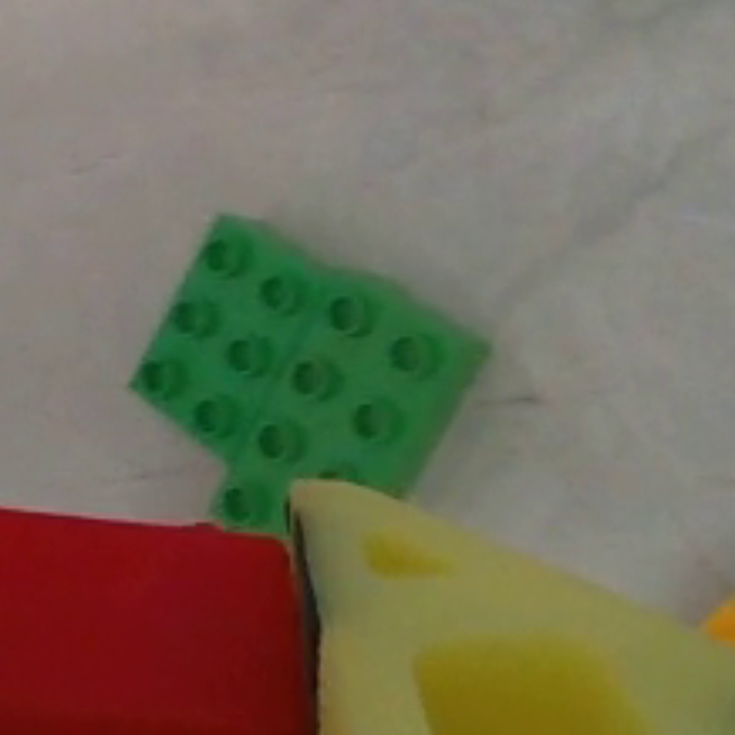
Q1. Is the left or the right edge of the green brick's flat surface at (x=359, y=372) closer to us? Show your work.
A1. Normal (right, down, forward): (-0.37, 0.01, -0.93)
Result: The right edge

